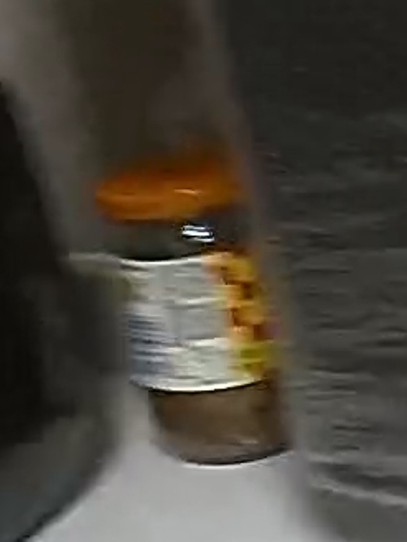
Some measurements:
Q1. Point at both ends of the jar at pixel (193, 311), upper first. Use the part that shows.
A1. (155, 159) and (229, 463)

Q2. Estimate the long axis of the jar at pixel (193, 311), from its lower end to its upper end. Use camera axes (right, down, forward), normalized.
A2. (-0.22, -0.96, -0.18)

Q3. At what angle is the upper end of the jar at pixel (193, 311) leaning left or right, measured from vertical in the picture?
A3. left by 14 deg

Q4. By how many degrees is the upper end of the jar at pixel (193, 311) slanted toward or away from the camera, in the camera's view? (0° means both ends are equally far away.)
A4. toward the camera by 12 deg

